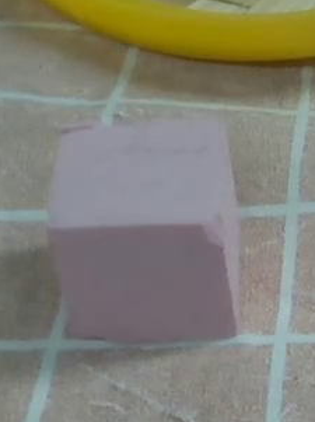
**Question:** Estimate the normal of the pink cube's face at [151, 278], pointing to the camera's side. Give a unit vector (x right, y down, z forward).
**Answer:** [-0.11, 0.66, -0.74]

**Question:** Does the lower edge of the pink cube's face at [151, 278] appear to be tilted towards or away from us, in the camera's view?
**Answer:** Away from us.

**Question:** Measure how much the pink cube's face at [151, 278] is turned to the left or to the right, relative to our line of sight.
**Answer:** 9 deg to the left.

